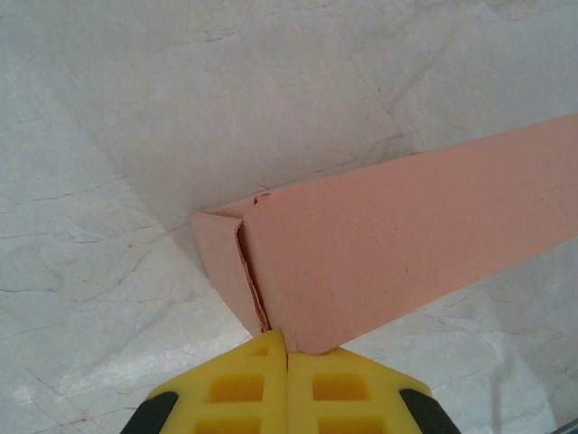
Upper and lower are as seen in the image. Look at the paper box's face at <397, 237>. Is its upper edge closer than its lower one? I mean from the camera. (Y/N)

N

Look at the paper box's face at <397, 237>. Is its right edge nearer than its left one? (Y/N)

N

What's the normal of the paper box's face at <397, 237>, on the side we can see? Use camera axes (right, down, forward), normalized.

[0.30, -0.31, -0.90]

